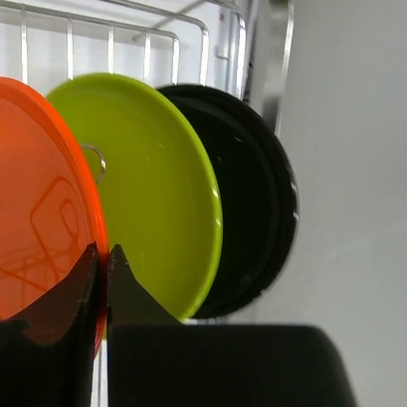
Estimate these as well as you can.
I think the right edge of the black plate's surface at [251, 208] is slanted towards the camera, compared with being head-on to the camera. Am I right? yep
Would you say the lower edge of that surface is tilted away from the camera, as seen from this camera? yep
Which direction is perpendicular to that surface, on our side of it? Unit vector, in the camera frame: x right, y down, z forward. [-0.49, 0.12, -0.86]
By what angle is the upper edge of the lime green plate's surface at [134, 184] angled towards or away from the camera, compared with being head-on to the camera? 7° towards the camera
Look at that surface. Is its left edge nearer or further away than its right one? further away
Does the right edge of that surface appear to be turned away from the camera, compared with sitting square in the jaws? nope
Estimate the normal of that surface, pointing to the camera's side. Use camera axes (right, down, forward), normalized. [-0.35, 0.14, -0.93]
